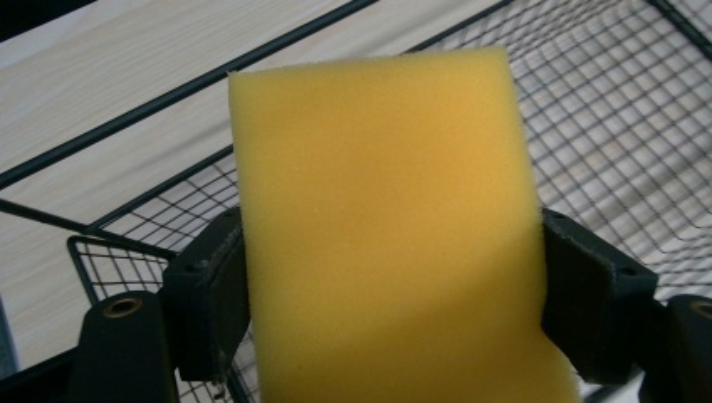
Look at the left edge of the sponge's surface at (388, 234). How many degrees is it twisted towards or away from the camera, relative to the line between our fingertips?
towards by 3 degrees
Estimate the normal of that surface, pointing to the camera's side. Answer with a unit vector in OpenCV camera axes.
(0.06, -0.07, -1.00)
